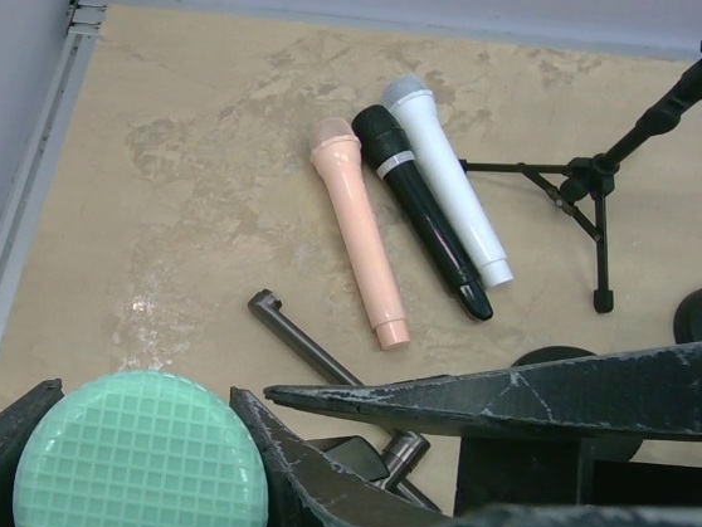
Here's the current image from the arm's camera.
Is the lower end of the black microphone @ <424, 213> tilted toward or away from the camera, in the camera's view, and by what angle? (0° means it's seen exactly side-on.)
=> toward the camera by 14°
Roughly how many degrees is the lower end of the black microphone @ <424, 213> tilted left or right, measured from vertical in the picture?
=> right by 29°
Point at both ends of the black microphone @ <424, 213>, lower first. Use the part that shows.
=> <484, 320> and <365, 109>
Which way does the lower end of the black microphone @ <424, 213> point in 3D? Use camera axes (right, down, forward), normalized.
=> [0.43, 0.87, -0.22]
